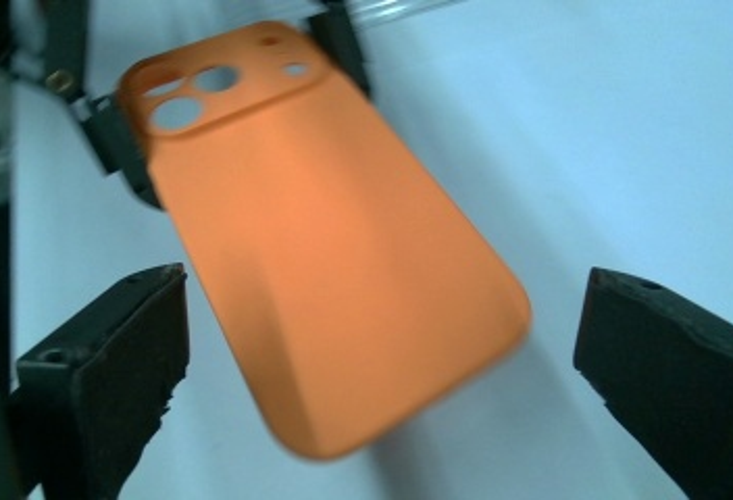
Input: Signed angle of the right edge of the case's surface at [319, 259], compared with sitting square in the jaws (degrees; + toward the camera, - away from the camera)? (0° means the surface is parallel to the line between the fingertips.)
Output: 2
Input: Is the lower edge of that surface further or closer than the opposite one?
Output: closer
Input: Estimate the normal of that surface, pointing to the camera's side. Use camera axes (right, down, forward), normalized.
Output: x=0.03, y=-0.48, z=-0.88
